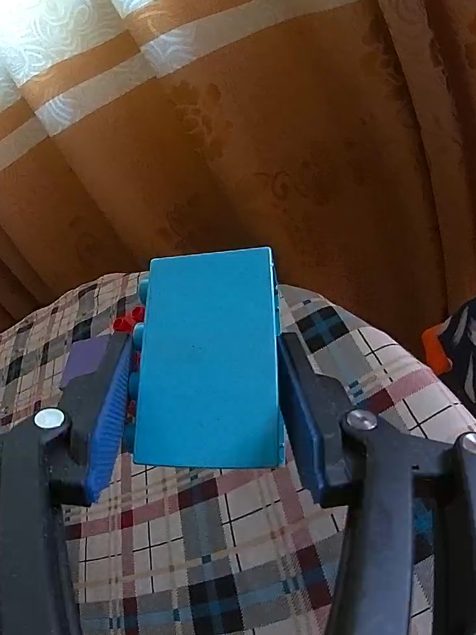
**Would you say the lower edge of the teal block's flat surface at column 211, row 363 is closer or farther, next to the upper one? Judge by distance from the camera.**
Closer

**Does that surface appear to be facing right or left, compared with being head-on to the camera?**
Left

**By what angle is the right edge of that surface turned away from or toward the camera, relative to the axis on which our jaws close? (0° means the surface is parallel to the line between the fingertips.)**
11° toward

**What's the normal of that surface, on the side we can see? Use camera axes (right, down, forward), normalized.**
x=-0.11, y=-0.37, z=-0.92

